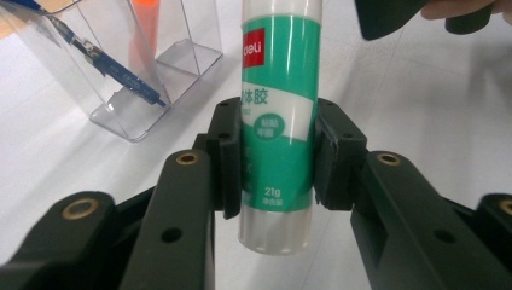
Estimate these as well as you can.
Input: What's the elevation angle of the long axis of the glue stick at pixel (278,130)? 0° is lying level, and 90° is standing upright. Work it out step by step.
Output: Ends: upper (282,0); lower (274,254)
Axis, lower to upper (right, down, forward): [0.02, -0.99, -0.12]
Up: [-0.04, -0.58, -0.81]
Result: 42°
